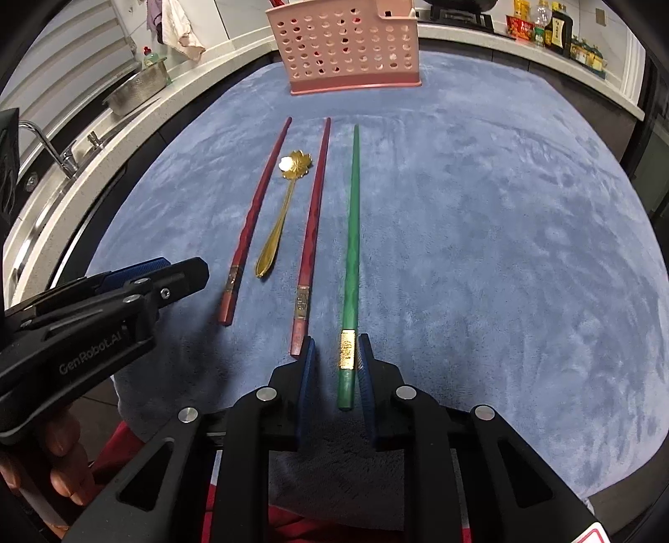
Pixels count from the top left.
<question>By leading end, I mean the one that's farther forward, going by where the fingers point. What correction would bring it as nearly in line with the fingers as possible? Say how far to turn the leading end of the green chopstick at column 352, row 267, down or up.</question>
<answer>Turn it down by 47°.</answer>
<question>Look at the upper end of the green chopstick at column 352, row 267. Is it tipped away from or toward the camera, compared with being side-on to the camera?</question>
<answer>Away.</answer>
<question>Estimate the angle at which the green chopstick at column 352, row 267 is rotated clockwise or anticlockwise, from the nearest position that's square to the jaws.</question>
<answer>Clockwise by 5°.</answer>
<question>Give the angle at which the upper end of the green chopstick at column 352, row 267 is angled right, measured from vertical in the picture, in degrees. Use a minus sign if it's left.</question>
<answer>2</answer>
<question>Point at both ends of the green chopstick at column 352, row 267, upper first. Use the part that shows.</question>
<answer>column 356, row 124 and column 344, row 410</answer>
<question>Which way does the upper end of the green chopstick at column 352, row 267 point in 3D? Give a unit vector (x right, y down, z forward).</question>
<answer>(0.07, -0.86, 0.51)</answer>
